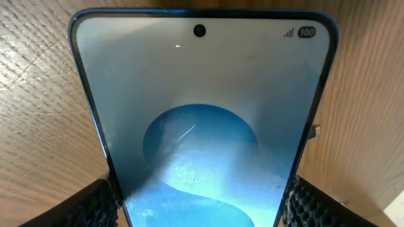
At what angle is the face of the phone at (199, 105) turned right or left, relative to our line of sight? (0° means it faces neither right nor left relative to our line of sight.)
Left by 4 degrees.

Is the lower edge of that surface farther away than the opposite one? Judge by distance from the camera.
Yes.

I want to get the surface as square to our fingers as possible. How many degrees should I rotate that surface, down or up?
Turn it up by 3 degrees.

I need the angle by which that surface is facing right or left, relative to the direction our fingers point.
Left by 3 degrees.

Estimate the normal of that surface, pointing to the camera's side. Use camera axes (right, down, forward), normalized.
[-0.05, 0.49, -0.87]

